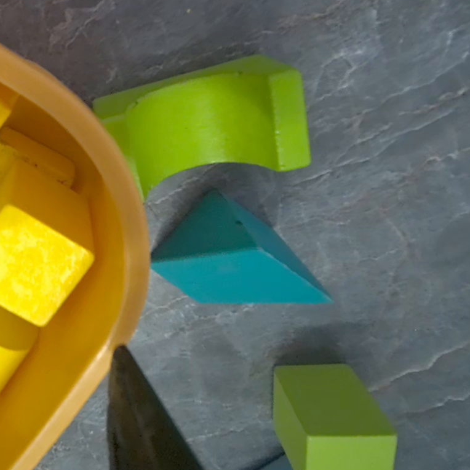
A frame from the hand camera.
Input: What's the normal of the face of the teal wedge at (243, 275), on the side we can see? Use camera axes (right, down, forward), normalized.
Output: x=-0.25, y=0.83, z=-0.50
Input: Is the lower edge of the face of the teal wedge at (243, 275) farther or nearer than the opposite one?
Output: Farther
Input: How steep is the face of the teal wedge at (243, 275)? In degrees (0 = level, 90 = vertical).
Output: 42 deg
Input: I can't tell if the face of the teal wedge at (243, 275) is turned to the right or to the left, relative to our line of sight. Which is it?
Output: Left
